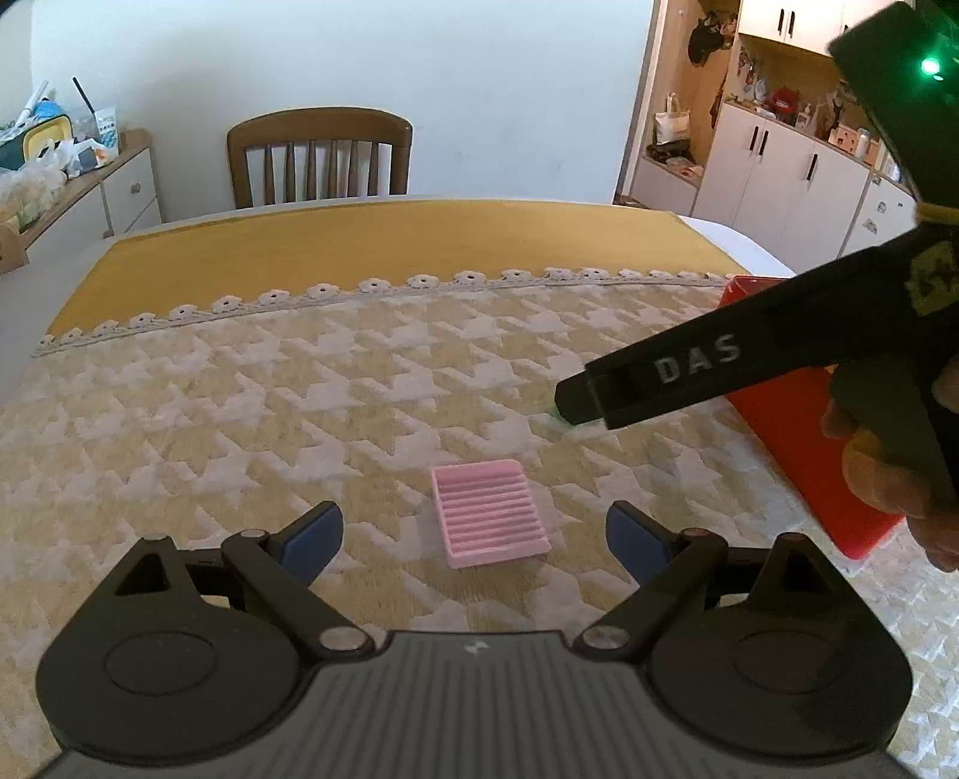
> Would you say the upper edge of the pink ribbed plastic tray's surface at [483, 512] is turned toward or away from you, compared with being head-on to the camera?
away
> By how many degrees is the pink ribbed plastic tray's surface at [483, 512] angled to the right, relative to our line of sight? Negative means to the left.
2
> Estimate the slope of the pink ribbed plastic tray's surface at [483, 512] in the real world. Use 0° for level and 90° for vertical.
6°
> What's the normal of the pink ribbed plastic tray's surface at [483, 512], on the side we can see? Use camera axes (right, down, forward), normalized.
(0.02, -0.74, -0.67)
